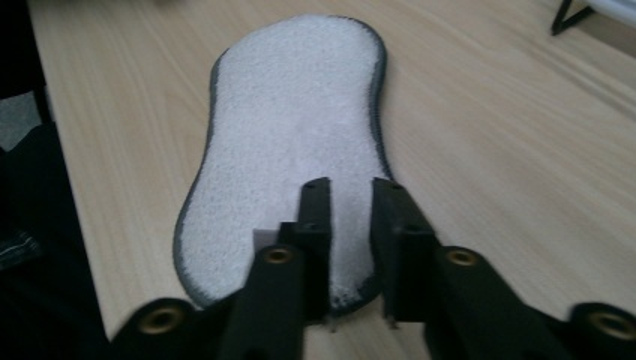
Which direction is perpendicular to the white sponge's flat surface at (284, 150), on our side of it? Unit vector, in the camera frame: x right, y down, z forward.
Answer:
x=-0.14, y=-0.45, z=-0.88
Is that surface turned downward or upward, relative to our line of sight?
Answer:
up
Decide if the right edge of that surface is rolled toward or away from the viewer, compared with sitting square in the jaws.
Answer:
toward
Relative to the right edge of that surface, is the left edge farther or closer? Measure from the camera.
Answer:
farther
